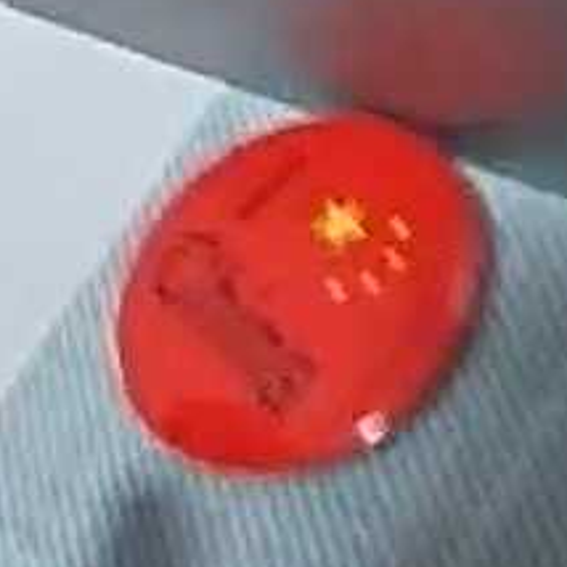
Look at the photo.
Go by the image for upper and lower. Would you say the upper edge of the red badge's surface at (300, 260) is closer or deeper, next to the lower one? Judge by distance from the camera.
Deeper.

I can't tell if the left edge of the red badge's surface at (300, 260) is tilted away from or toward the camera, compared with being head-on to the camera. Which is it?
Away.

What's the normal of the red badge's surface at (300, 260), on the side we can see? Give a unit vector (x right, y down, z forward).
x=-0.41, y=-0.46, z=-0.79

